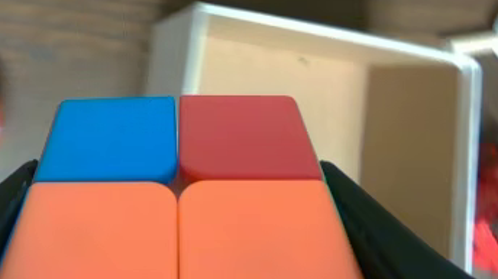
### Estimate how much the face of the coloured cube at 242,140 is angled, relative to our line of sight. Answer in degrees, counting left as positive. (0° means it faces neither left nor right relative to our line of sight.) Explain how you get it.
Normal (right, down, forward): [0.11, -0.73, -0.67]
Result: -9

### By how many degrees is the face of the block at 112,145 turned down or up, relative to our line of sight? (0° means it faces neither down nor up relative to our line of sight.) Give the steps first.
Normal (right, down, forward): [0.07, -0.72, -0.69]
Result: 46° up

